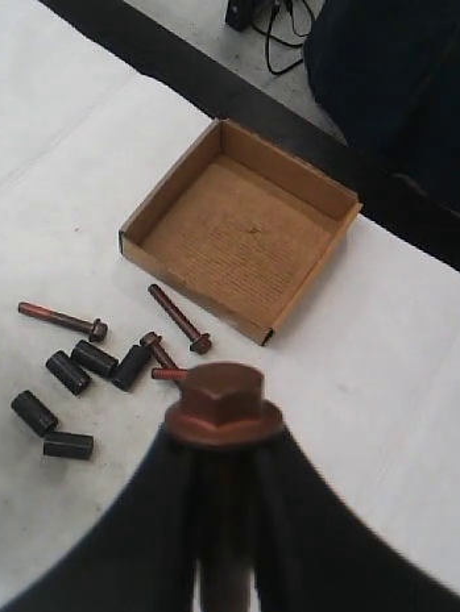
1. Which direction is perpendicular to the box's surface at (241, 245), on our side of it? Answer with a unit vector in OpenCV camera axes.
x=0.13, y=-0.40, z=-0.91
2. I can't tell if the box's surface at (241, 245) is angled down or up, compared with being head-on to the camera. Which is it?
up
